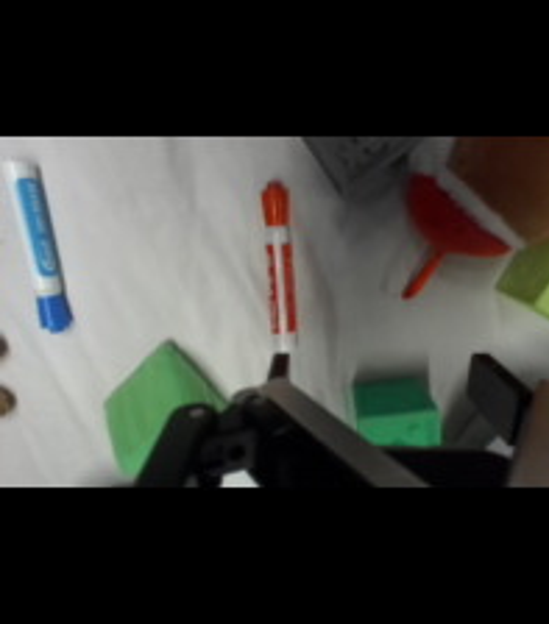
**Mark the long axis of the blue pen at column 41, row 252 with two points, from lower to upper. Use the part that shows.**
column 59, row 332 and column 21, row 162

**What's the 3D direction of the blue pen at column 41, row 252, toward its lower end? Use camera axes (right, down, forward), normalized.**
[0.08, 0.98, 0.19]

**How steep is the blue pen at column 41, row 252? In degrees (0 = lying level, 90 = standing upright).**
1°

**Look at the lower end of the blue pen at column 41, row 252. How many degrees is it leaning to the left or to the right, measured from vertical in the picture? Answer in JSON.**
{"direction": "right", "degrees": 13}

